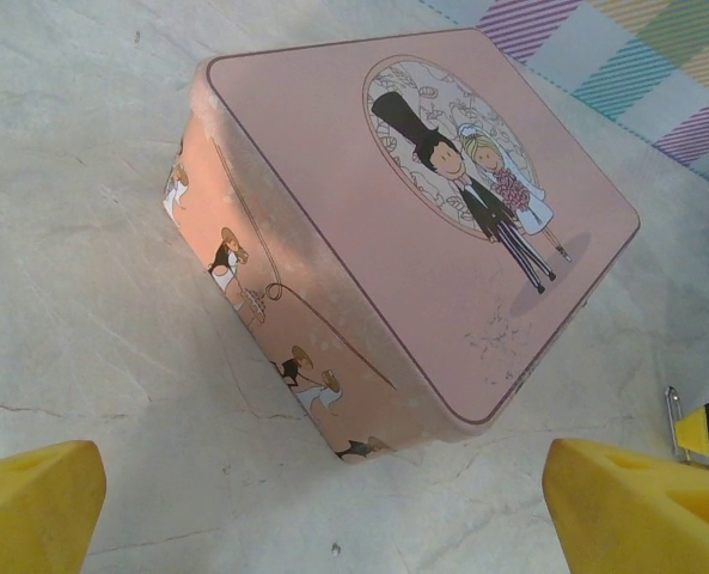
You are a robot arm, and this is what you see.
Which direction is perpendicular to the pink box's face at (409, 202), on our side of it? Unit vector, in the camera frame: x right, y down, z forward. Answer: [0.51, -0.43, -0.75]
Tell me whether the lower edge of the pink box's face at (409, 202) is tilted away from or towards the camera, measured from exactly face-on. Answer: Towards.
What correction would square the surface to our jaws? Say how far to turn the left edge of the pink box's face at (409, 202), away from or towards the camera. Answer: Turn it 27 degrees away from the camera.
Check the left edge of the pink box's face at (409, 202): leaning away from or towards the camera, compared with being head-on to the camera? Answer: Towards.
